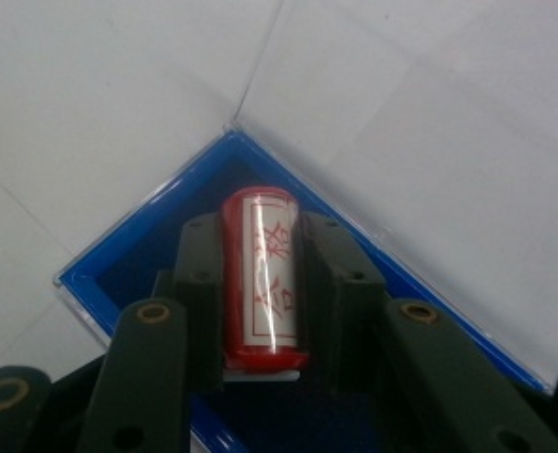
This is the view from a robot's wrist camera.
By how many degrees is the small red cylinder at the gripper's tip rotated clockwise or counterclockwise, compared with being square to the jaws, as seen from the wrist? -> clockwise by 2°
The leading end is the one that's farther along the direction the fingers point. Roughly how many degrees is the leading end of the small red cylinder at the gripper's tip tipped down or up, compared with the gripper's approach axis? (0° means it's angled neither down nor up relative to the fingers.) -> up by 50°
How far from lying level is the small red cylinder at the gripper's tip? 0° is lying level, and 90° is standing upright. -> 3°
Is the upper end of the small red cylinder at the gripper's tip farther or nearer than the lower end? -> farther
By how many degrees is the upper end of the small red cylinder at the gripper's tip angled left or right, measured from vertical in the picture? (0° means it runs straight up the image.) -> 0°
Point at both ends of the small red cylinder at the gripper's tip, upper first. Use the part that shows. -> column 261, row 187 and column 262, row 372
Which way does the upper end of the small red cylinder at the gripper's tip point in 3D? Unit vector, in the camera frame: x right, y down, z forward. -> (-0.02, -0.92, 0.39)
